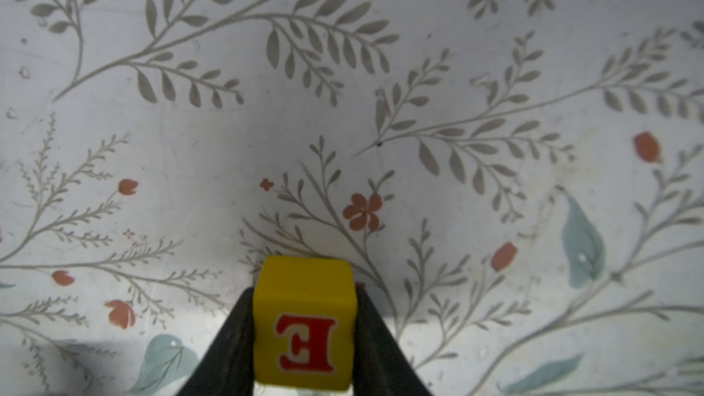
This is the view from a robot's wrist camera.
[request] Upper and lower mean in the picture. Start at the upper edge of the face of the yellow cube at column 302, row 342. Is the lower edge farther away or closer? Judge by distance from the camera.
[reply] Farther away
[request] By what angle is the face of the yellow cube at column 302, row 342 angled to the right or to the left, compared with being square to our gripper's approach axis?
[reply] 3 degrees left
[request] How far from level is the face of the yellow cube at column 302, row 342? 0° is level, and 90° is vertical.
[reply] 3 degrees
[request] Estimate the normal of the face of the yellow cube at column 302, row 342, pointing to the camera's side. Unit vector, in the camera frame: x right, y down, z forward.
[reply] x=0.13, y=0.31, z=-0.94
